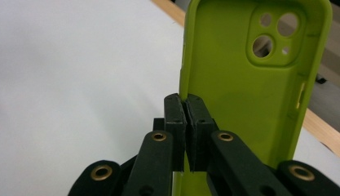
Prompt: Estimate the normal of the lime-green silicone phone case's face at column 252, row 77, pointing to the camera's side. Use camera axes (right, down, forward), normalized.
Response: x=0.01, y=0.19, z=-0.98

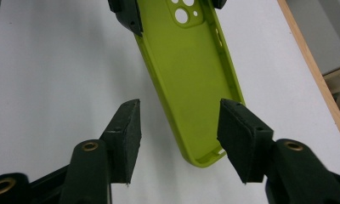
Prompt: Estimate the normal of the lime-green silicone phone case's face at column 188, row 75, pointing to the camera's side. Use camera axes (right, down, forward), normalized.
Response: x=0.41, y=-0.07, z=-0.91

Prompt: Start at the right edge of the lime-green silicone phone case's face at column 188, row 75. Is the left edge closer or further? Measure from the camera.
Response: closer

